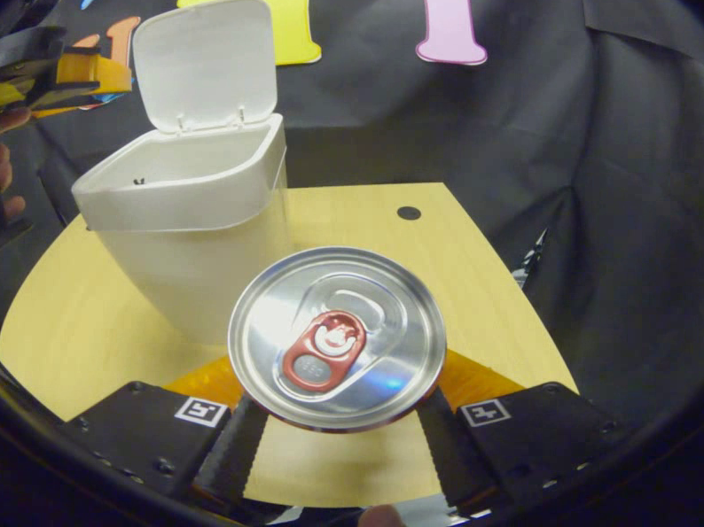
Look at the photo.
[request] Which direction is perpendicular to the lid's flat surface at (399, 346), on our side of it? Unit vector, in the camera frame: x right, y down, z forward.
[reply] [-0.03, -0.39, -0.92]
